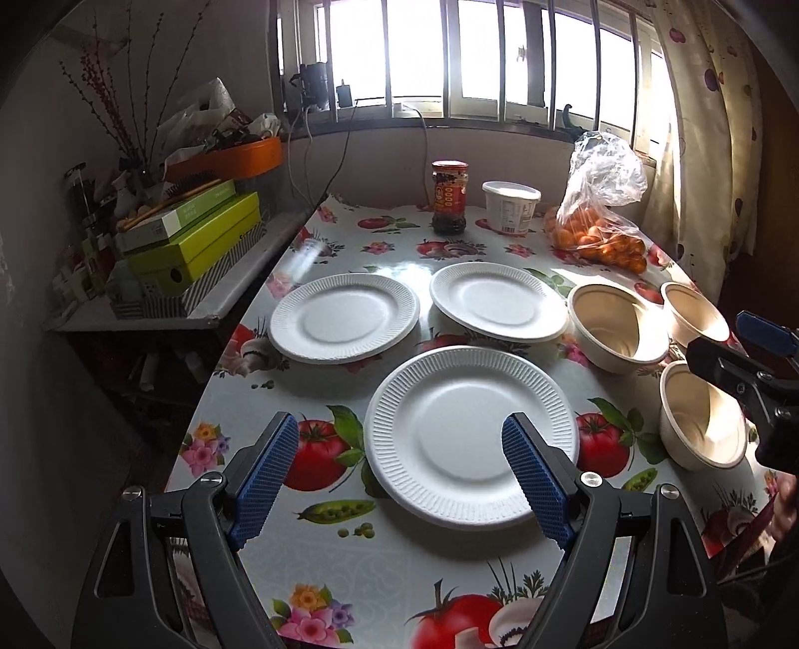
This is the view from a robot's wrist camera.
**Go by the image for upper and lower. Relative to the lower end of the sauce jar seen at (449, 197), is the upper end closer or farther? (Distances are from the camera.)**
closer

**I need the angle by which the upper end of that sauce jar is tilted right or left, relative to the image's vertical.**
right by 2 deg

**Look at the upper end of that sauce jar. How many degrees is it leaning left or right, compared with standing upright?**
right by 1 deg

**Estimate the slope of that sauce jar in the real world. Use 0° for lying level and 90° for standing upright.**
89 deg

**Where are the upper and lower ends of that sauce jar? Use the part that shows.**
(450, 160) and (448, 235)

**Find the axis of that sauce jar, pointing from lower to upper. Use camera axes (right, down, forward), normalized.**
(-0.03, -0.78, -0.63)

